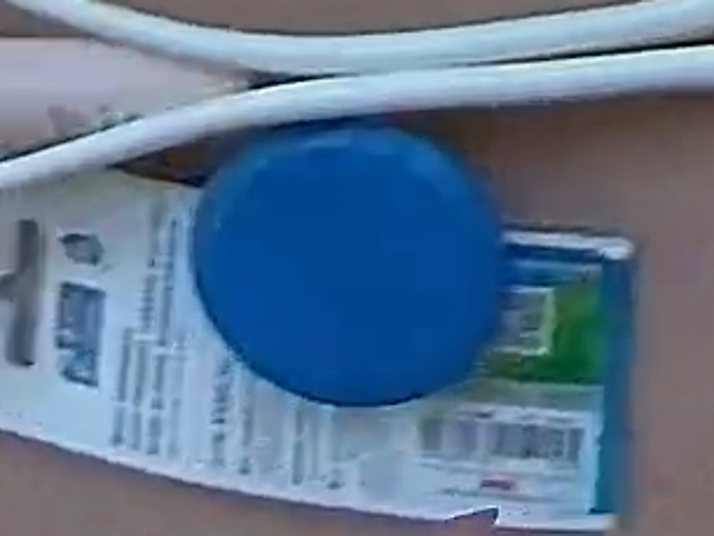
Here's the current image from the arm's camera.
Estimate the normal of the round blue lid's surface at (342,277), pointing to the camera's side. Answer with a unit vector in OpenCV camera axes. (-0.17, 0.06, -0.98)
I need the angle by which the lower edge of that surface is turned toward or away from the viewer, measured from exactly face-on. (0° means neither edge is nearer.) 4 degrees away.
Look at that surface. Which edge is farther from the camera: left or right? Left.
